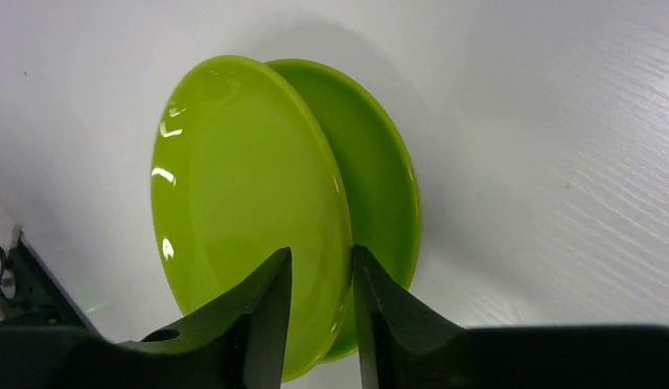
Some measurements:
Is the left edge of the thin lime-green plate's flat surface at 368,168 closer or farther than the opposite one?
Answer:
farther
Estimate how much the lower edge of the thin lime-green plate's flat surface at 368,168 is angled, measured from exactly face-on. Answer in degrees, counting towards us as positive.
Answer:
3
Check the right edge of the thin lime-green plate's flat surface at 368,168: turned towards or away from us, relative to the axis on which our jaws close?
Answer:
towards
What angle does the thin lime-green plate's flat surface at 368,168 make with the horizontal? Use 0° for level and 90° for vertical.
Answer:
8 deg
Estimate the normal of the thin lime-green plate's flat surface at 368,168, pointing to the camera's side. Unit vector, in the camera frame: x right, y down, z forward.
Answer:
[-0.39, 0.00, -0.92]
